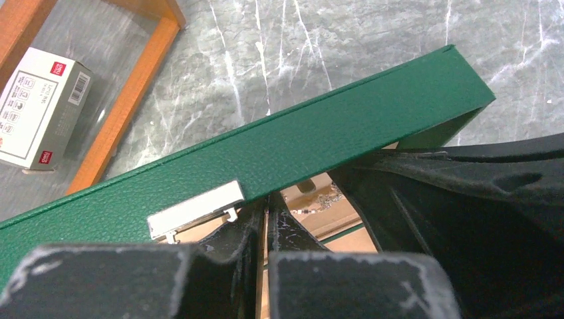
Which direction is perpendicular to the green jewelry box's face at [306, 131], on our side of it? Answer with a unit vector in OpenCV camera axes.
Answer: [-0.05, -0.36, -0.93]
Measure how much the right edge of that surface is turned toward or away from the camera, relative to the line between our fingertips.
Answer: toward the camera by 3 degrees
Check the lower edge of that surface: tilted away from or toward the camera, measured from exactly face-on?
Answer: toward the camera
